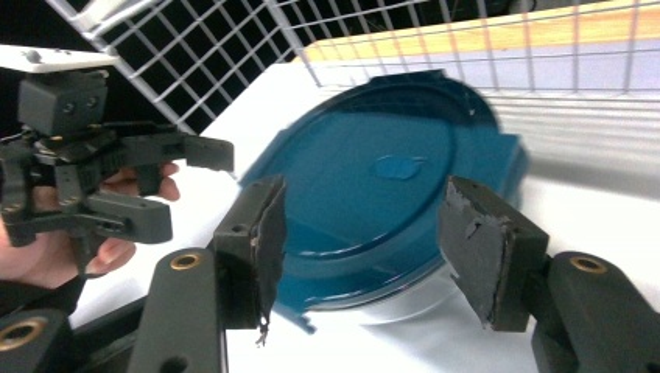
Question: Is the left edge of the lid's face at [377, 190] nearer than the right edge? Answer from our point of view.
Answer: no

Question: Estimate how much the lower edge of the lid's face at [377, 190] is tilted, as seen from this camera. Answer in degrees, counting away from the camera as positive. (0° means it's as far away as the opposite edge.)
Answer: -40

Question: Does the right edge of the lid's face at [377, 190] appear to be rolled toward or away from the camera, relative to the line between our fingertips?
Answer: toward

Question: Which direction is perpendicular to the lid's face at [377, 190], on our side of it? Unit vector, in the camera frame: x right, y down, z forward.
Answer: [-0.44, -0.61, -0.66]

